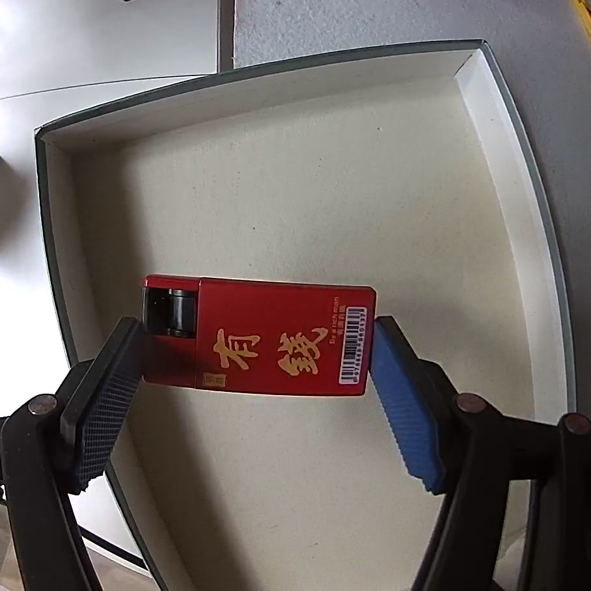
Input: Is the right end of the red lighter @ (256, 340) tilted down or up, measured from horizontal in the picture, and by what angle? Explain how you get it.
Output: Ends: right (374, 346); left (138, 327)
Result: Down by 5 degrees
